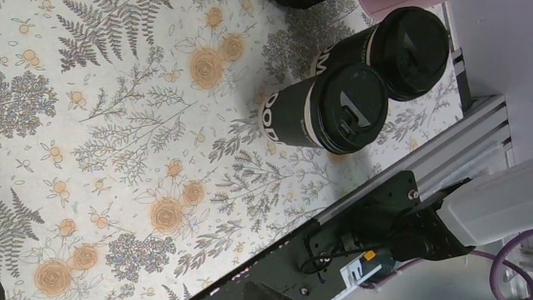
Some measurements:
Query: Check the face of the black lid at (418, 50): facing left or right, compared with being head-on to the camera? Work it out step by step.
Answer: Normal (right, down, forward): x=0.56, y=-0.11, z=-0.82
Result: right
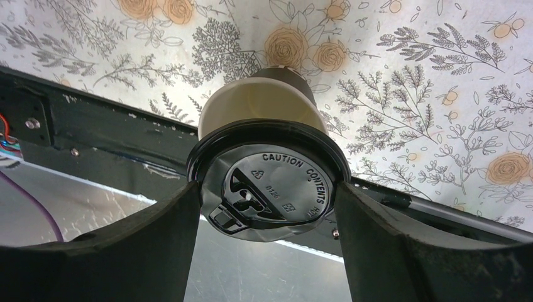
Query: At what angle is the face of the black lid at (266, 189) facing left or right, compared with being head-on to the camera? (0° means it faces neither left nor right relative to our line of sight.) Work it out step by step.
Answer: Normal (right, down, forward): x=-0.08, y=0.55, z=-0.83
Result: 6° left
